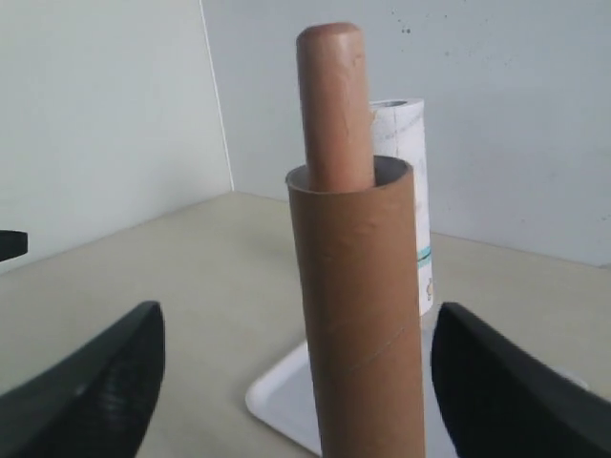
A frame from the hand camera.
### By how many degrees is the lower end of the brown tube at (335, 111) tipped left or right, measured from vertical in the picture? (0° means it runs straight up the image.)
4° right.

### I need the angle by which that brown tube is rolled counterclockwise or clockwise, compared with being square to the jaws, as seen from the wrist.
7° counterclockwise.

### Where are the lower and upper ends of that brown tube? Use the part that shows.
(341, 192) and (328, 24)

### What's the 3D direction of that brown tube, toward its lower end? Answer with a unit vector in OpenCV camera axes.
[0.10, 0.93, 0.35]

